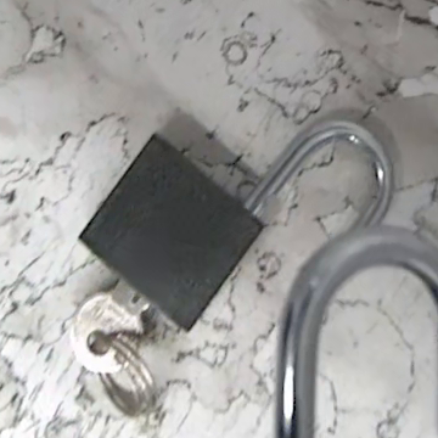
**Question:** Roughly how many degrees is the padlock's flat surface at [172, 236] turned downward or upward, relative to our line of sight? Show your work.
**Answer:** Normal (right, down, forward): (-0.03, 0.06, -1.00)
Result: 5 degrees down

